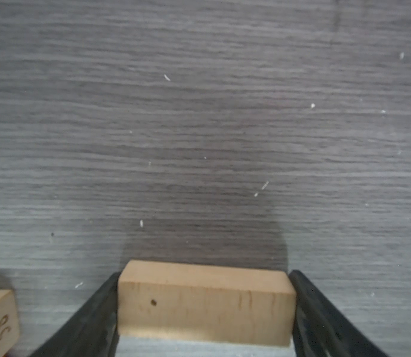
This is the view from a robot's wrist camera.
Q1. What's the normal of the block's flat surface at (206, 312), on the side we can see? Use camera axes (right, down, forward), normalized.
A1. x=0.03, y=0.09, z=-1.00

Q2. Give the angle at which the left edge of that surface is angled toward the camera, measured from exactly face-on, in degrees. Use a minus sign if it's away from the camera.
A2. 2

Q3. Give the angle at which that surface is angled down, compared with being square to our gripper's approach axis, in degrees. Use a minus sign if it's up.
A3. -24

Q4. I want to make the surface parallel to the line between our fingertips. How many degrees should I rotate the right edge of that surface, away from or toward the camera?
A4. 0 deg.

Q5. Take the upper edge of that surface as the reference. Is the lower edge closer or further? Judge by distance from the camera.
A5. Further.

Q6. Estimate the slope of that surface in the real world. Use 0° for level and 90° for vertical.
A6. 4 deg.

